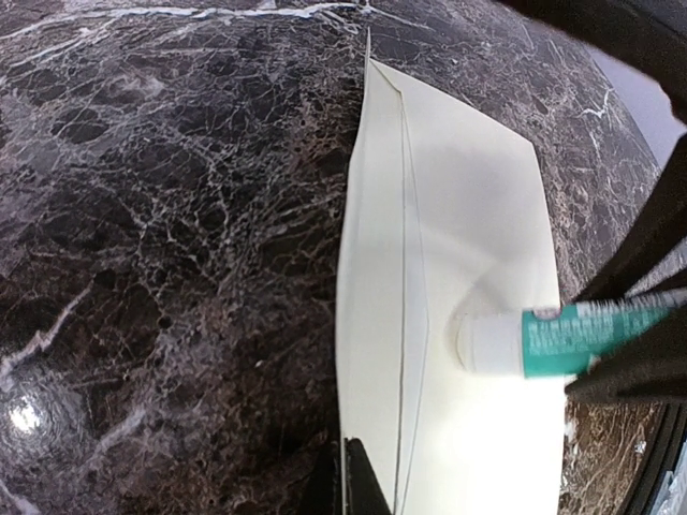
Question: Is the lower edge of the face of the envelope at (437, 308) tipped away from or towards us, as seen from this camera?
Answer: towards

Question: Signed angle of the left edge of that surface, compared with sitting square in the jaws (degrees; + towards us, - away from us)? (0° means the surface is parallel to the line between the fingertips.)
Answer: 23

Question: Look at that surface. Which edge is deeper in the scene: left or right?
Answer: right

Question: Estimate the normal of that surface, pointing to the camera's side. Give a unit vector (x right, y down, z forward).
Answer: x=0.40, y=-0.31, z=-0.87

